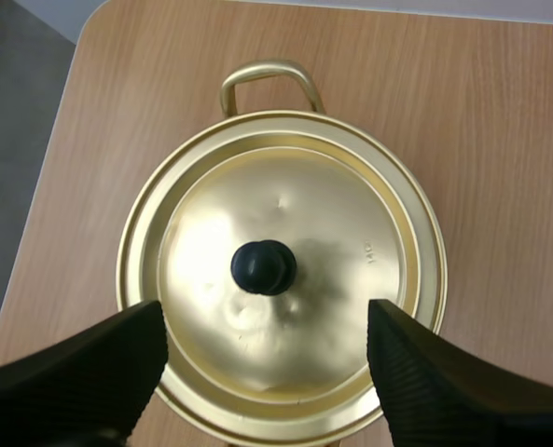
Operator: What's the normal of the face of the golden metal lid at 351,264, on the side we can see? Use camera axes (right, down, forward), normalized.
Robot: (-0.21, -0.15, -0.97)
